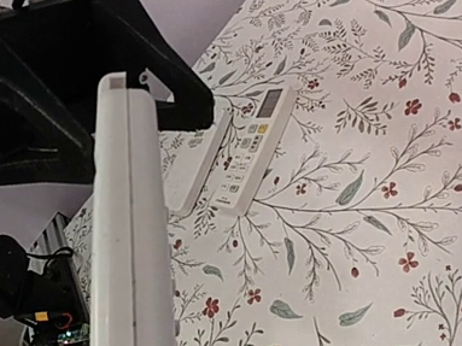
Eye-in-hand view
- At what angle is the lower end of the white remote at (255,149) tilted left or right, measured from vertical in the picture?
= 25° left
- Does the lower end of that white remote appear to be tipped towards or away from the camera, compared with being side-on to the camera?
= Towards the camera
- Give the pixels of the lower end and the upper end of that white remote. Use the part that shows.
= (225,213) and (284,85)
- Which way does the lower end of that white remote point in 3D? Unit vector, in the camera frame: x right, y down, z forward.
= x=-0.42, y=0.86, z=-0.30
